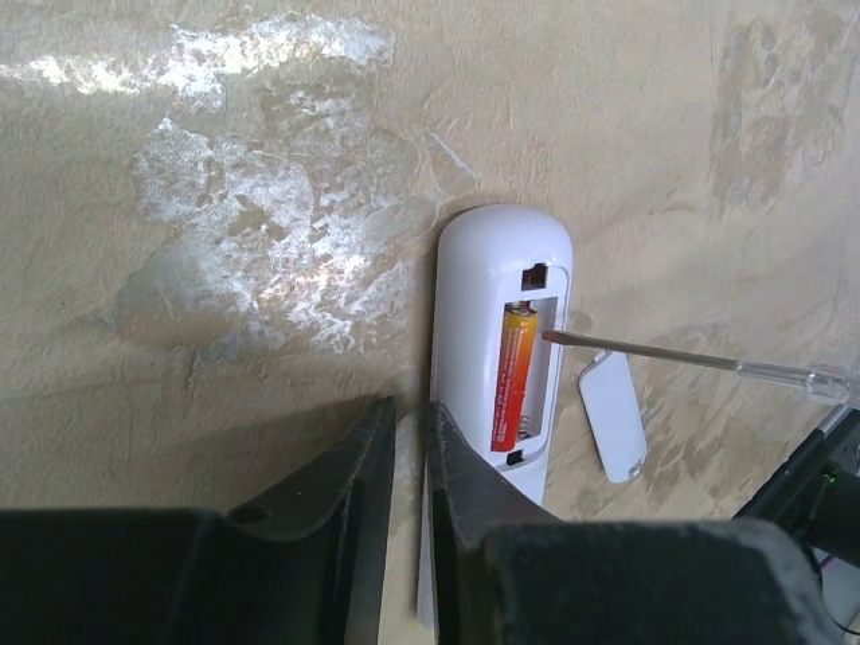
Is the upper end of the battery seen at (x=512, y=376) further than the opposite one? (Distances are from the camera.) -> No.
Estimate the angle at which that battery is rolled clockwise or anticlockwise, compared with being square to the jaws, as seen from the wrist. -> 5 degrees clockwise.
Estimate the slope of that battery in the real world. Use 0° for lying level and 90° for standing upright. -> 2 degrees.
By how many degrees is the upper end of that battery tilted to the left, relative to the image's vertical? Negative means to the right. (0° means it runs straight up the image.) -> -7
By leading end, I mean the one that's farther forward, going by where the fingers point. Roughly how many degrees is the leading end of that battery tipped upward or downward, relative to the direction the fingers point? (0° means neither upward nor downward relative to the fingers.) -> 55 degrees up.
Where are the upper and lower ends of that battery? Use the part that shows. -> (x=521, y=302) and (x=503, y=452)
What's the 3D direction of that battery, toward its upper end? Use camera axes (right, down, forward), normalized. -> [0.07, -0.97, -0.21]
